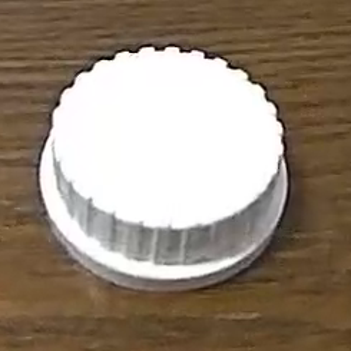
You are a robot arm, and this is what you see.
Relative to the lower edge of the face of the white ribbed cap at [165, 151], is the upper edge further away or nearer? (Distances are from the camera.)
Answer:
Further away.
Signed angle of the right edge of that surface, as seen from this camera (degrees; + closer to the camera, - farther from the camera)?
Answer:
-3
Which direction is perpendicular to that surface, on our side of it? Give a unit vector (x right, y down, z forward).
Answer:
x=0.06, y=-0.55, z=-0.83
